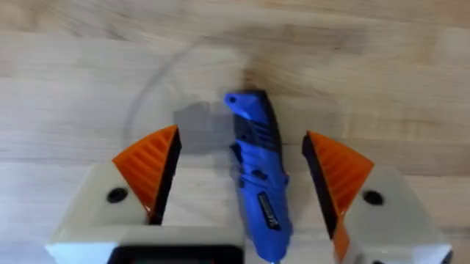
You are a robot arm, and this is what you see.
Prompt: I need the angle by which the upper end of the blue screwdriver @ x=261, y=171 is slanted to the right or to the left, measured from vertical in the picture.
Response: 8 deg to the left

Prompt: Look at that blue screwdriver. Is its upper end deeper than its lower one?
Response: no

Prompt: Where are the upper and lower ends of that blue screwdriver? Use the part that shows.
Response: x=249, y=90 and x=274, y=263

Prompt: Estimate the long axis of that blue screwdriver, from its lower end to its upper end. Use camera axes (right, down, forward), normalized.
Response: (-0.15, -0.97, -0.17)

